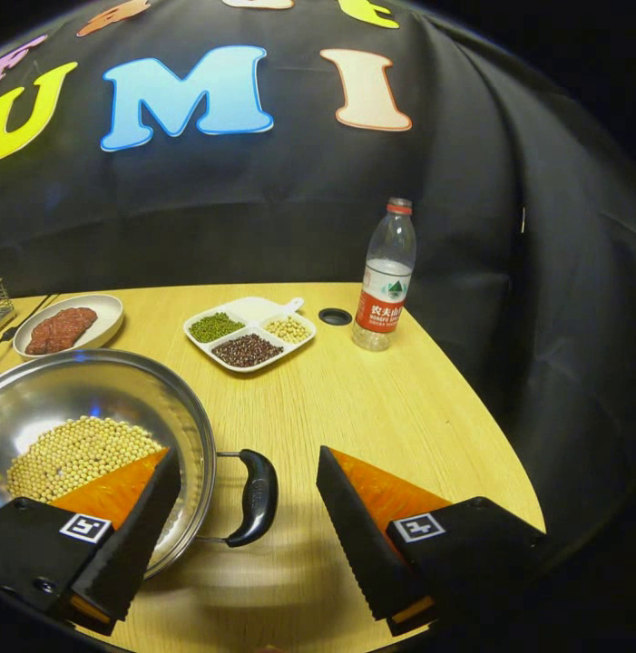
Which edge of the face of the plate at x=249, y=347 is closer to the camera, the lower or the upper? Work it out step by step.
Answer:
Normal (right, down, forward): x=0.08, y=-0.84, z=-0.54
Result: The lower edge.
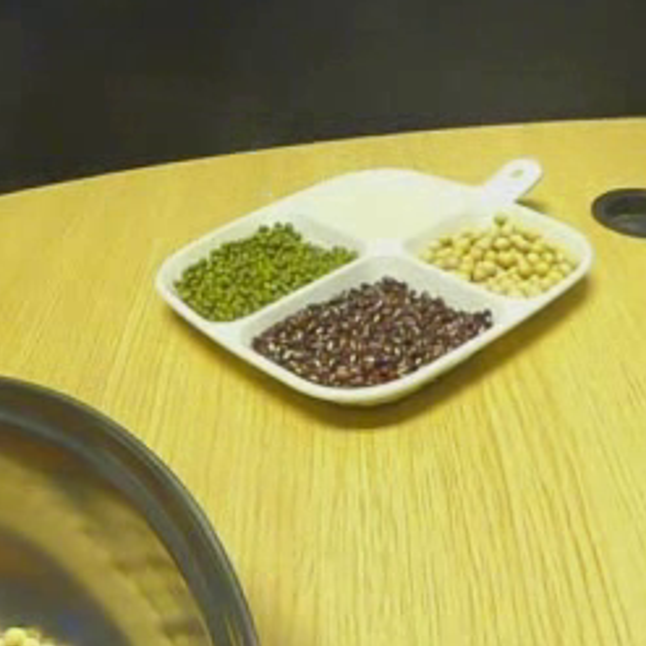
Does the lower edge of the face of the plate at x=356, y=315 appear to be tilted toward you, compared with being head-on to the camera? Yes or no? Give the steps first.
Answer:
Normal (right, down, forward): x=-0.18, y=-0.80, z=-0.57
Result: Yes.
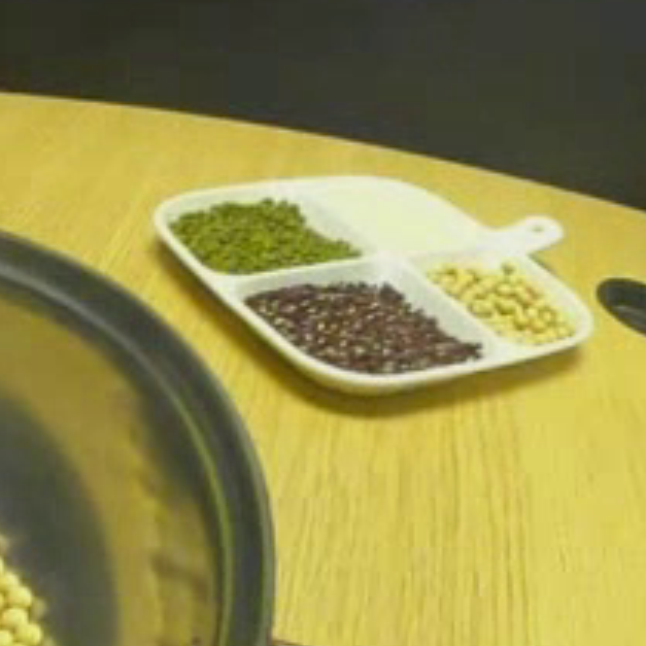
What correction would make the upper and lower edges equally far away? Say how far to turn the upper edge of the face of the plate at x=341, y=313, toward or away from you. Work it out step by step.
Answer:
Normal (right, down, forward): x=0.17, y=-0.82, z=-0.54
Result: Turn it 57 deg toward me.
